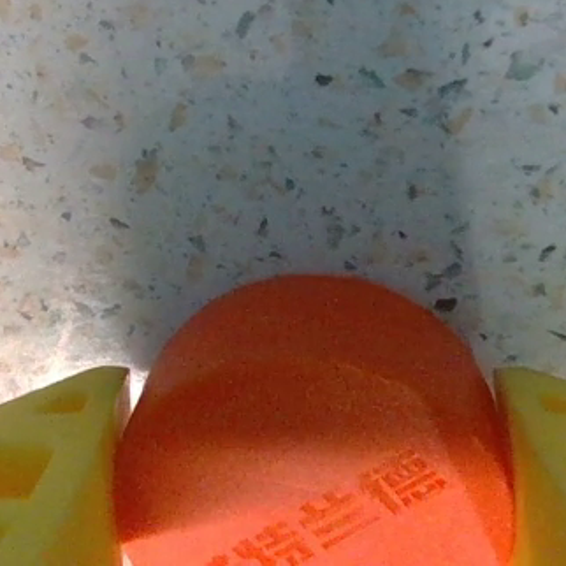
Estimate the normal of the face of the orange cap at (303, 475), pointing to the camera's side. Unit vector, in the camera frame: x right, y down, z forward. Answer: x=-0.07, y=0.43, z=-0.90
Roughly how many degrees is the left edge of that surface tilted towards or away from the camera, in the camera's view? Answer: 3° away from the camera.
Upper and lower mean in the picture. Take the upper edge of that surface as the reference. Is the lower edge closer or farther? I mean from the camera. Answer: Farther.
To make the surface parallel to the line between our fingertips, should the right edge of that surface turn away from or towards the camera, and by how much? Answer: Turn it 2° away from the camera.
